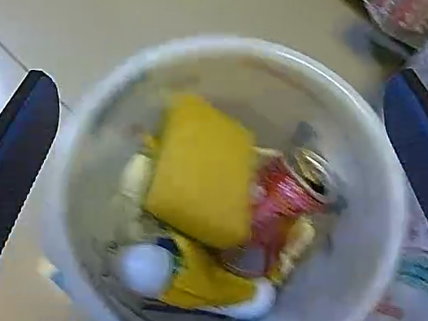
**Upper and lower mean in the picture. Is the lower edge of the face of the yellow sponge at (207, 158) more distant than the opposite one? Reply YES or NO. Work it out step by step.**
Normal (right, down, forward): x=0.47, y=-0.48, z=-0.74
Result: NO

